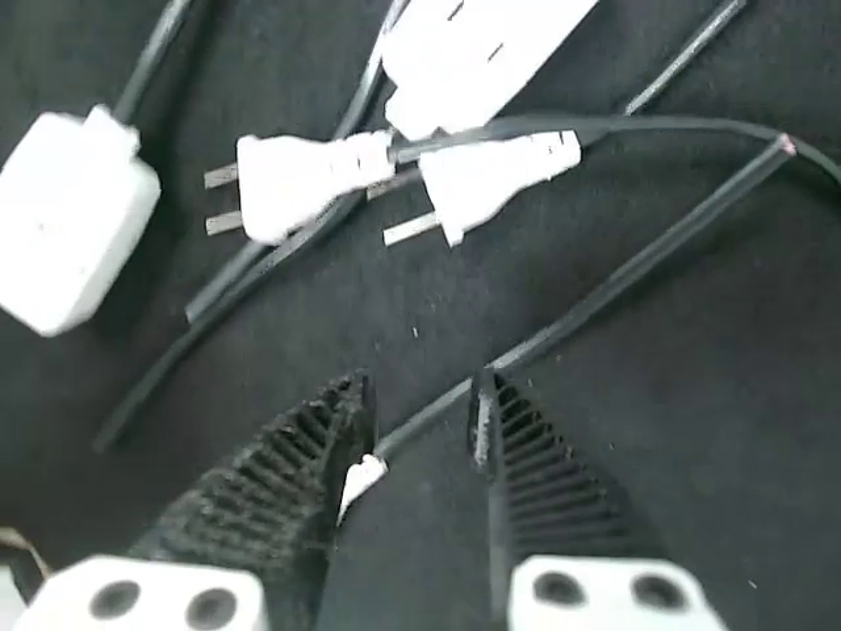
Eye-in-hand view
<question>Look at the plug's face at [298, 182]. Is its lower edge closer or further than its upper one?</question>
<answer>further</answer>
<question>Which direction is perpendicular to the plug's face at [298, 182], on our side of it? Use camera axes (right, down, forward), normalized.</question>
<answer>x=-0.02, y=0.52, z=-0.85</answer>
